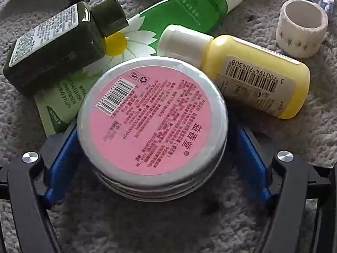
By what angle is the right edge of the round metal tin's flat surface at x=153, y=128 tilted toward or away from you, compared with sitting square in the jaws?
Toward me by 2°.

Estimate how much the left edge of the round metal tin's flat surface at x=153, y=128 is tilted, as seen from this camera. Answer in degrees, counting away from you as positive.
3

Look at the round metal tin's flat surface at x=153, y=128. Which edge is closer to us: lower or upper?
The lower edge.

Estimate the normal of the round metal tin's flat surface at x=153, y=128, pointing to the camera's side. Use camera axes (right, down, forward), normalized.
x=0.01, y=-0.30, z=-0.95

